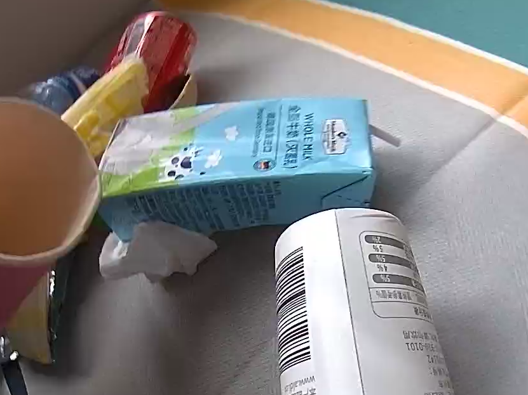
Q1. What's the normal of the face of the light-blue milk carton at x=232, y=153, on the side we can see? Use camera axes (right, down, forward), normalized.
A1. [-0.11, -0.57, -0.81]

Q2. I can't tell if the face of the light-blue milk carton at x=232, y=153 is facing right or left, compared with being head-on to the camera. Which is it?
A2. left

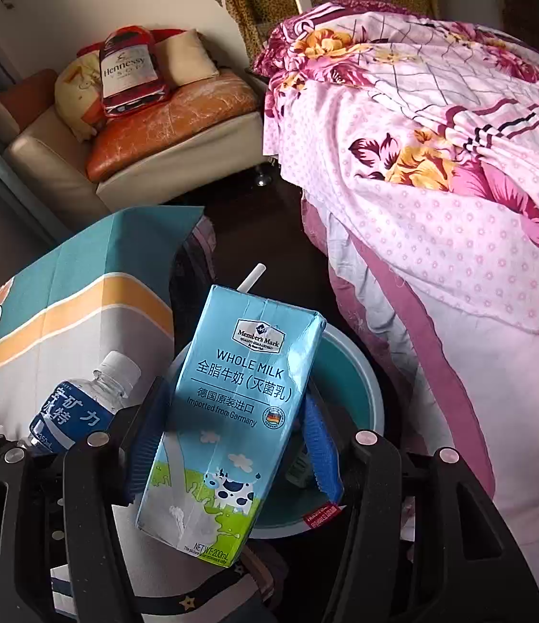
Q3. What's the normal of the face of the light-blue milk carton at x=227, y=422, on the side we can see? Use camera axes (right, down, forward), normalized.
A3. [-0.03, -0.14, -0.99]

